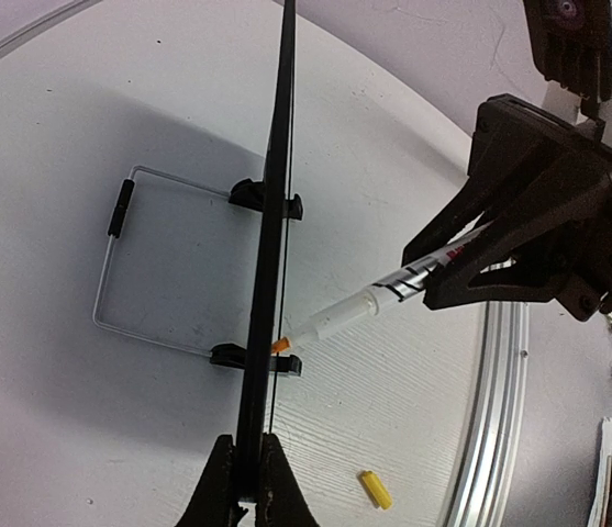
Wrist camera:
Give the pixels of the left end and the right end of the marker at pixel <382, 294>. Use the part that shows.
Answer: <273, 354> and <487, 228>
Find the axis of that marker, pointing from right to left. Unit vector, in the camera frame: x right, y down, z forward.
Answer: (-0.87, 0.44, -0.24)
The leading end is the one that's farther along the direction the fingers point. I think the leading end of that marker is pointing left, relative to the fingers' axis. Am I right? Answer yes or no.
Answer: no
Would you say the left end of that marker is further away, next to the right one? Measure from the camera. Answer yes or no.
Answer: no
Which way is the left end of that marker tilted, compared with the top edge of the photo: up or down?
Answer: down
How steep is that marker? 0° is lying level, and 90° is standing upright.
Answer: 22 degrees
